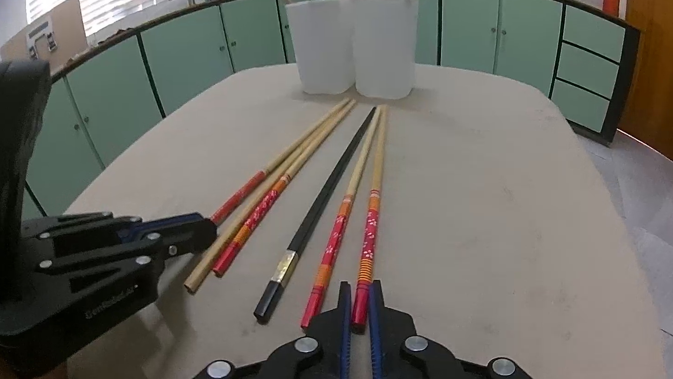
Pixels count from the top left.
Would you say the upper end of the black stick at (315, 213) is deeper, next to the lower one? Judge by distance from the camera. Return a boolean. True
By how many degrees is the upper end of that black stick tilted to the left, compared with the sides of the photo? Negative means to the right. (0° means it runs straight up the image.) -29
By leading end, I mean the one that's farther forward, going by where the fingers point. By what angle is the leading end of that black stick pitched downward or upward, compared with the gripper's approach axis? 29° up
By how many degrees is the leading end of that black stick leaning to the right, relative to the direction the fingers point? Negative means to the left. 17
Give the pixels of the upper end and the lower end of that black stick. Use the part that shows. (375, 107) and (258, 322)
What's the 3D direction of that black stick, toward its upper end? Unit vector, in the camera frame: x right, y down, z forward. (0.32, -0.60, 0.73)
